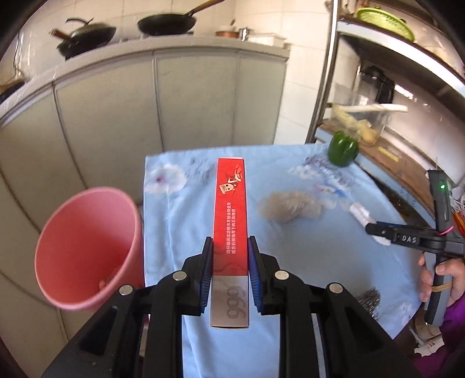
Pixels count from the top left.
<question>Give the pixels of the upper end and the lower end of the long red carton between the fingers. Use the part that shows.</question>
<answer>(230,157) and (229,327)</answer>
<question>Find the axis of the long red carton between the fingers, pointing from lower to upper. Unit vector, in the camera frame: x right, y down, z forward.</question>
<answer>x=0.00, y=-0.77, z=0.64</answer>
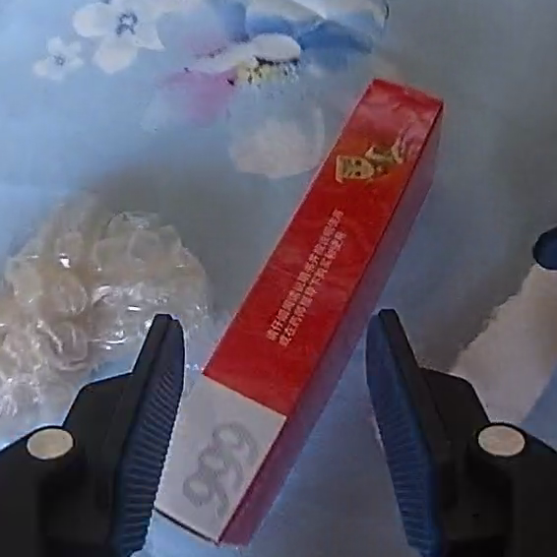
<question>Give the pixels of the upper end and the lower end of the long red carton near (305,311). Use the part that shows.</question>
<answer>(416,88) and (186,528)</answer>
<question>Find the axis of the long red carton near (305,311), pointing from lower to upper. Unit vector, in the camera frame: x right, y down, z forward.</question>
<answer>x=0.45, y=-0.83, z=0.33</answer>
